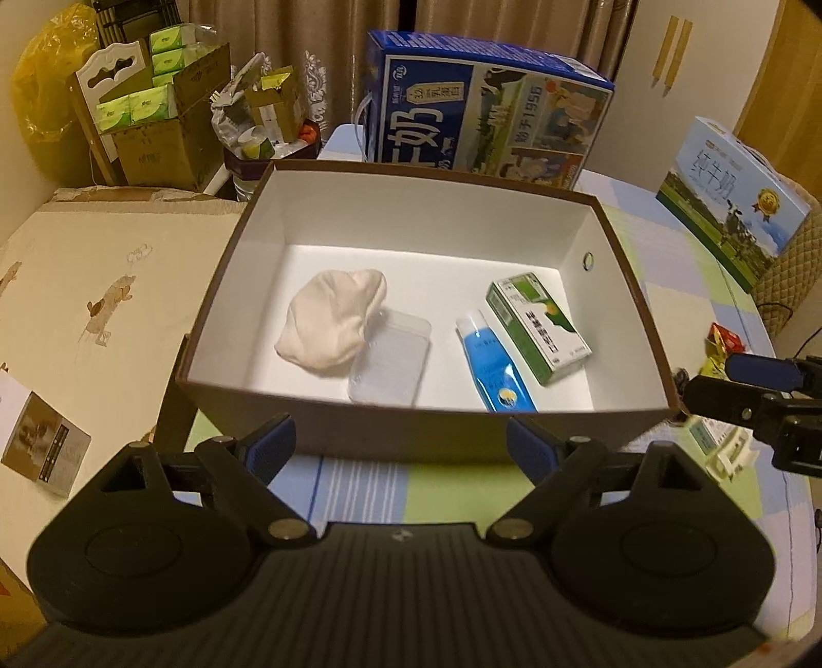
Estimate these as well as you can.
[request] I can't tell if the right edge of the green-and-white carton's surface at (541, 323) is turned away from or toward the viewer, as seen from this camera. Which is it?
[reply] away
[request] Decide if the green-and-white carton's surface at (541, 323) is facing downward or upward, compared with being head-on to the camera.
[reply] up
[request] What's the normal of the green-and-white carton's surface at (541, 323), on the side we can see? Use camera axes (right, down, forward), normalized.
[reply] [0.10, -0.54, -0.84]
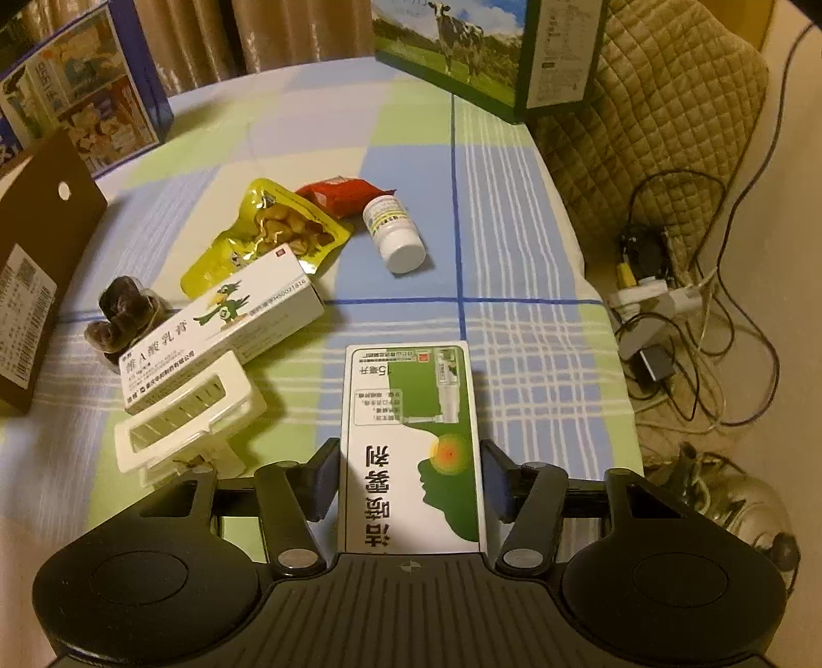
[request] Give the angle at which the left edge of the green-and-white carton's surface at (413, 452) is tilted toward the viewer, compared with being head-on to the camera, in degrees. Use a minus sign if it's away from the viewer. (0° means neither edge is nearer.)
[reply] -2
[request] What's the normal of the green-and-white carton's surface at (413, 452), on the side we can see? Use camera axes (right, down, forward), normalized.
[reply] [-0.05, -0.61, -0.79]
